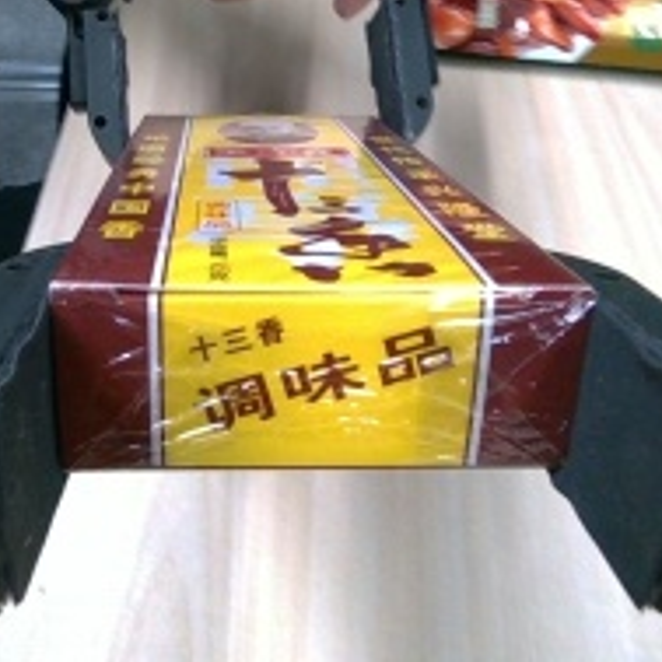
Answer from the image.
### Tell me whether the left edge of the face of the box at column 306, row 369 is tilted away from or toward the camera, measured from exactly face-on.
toward

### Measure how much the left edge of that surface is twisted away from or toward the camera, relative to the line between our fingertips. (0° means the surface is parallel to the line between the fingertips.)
toward by 2 deg

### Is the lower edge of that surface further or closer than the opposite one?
further

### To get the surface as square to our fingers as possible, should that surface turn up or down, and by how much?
turn it down by 3 deg

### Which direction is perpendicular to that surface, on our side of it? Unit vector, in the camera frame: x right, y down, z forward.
x=0.16, y=0.36, z=-0.92

